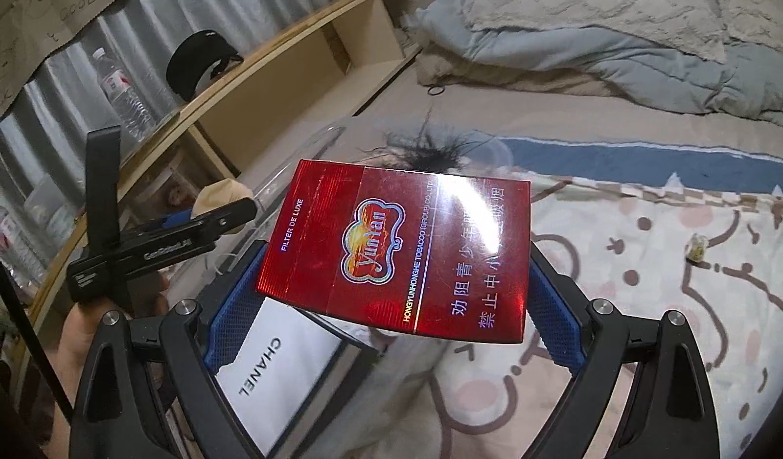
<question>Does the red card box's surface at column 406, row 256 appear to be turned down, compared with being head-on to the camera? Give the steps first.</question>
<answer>Normal (right, down, forward): (-0.14, -0.33, -0.93)
Result: No.</answer>
